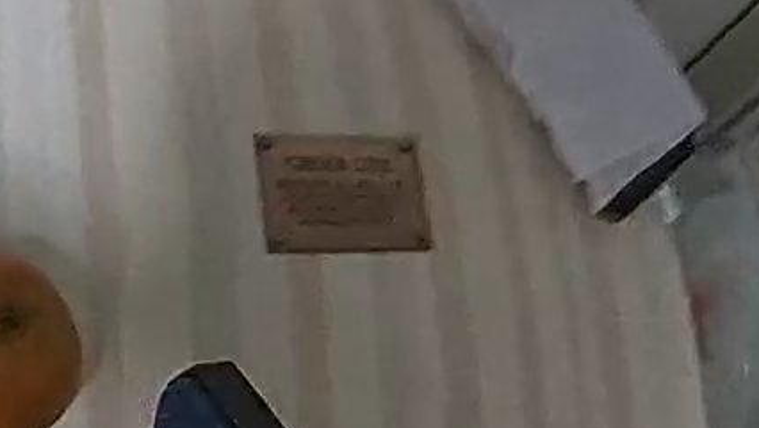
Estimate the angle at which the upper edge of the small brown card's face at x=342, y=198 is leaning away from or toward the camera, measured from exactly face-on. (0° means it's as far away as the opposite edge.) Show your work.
Normal (right, down, forward): [0.42, -0.36, -0.83]
Result: 24° away
